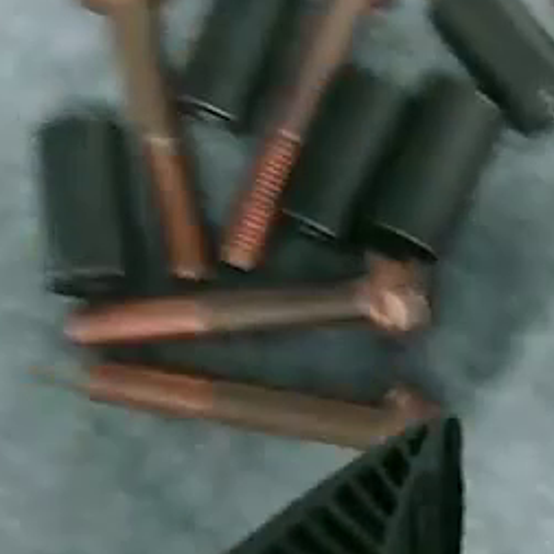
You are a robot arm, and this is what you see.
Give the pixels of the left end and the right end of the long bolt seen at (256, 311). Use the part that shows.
(64, 329) and (429, 295)
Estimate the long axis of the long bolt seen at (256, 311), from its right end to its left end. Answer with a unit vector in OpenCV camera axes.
(-0.94, 0.09, 0.34)
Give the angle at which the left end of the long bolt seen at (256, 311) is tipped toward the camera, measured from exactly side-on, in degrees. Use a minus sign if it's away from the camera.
-22
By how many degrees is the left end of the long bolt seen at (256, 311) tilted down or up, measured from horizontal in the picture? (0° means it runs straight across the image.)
Down by 5°.
